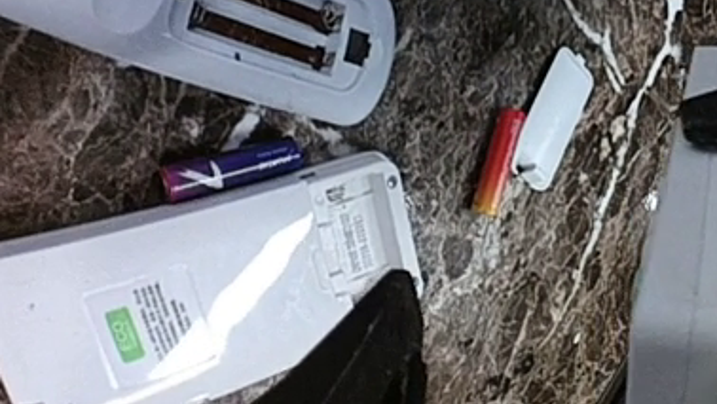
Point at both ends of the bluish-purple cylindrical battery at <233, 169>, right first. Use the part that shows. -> <302, 151> and <164, 186>
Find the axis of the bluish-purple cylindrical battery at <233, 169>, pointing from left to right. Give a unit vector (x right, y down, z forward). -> (0.82, -0.31, 0.48)
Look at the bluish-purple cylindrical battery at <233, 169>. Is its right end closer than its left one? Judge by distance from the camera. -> no
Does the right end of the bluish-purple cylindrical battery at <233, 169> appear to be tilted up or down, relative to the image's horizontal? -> up
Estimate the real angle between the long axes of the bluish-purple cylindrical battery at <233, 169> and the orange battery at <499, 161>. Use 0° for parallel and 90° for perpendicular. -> 56 degrees
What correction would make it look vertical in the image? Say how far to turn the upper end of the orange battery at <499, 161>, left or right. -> turn it left by 16 degrees
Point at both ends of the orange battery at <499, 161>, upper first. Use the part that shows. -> <514, 108> and <484, 214>
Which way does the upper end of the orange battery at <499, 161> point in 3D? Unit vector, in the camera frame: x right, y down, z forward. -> (0.32, -0.95, 0.01)
